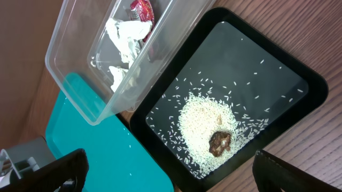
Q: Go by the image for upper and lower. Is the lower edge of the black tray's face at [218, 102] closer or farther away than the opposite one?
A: Farther away
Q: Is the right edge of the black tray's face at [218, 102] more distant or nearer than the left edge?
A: Nearer
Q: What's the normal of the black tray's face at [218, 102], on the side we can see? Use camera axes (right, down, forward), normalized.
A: x=-0.47, y=0.13, z=-0.87
